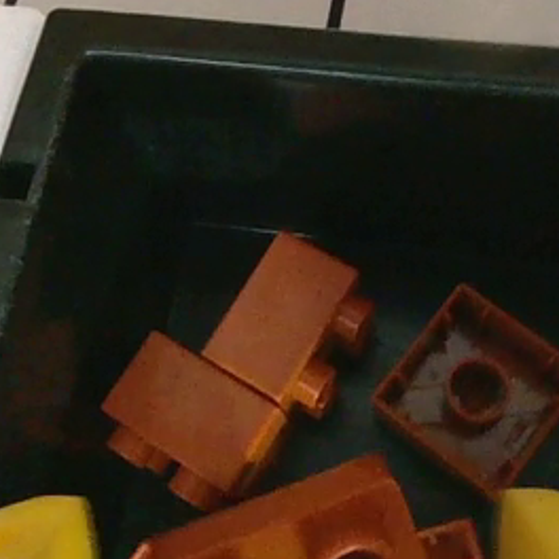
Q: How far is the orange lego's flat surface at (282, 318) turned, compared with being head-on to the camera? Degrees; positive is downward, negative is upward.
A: -14
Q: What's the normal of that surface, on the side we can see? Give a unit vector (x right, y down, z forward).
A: [-0.10, -0.28, -0.95]
